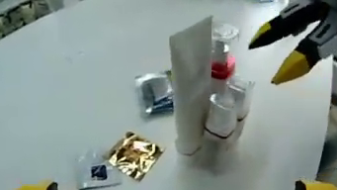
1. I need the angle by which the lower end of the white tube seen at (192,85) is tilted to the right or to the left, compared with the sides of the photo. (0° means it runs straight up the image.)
left by 1 degree
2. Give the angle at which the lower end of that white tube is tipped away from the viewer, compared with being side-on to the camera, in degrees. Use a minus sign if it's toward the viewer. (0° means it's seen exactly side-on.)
39
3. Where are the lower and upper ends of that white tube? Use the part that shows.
(189,155) and (192,16)
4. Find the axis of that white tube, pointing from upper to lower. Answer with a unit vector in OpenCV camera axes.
[0.05, 0.80, 0.60]
